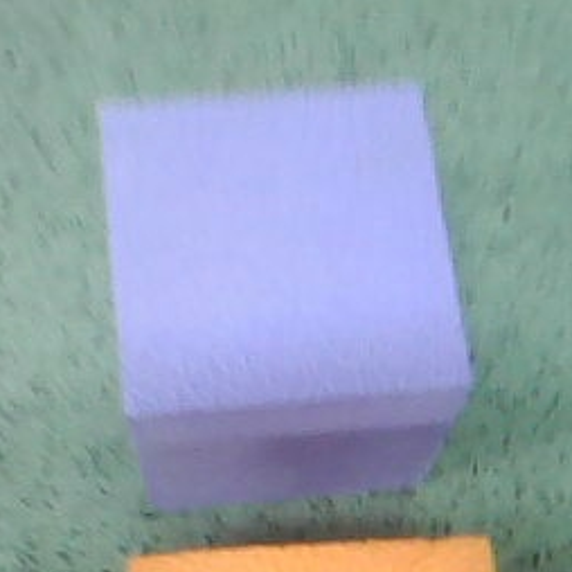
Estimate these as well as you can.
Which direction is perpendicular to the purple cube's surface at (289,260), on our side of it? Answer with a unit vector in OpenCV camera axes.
(0.04, -0.43, -0.90)
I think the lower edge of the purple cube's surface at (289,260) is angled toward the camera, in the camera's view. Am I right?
Yes
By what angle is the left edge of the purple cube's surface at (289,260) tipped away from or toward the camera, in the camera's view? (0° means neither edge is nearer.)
3° toward
